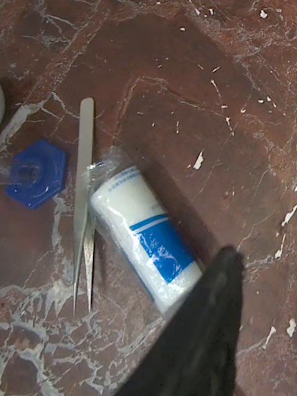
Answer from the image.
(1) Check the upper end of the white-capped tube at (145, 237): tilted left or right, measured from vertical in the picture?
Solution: left
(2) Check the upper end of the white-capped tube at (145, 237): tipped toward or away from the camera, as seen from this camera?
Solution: away
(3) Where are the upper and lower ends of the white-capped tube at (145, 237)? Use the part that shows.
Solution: (108, 179) and (184, 297)
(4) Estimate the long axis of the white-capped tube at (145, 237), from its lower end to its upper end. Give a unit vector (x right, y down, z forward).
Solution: [-0.57, -0.78, 0.24]
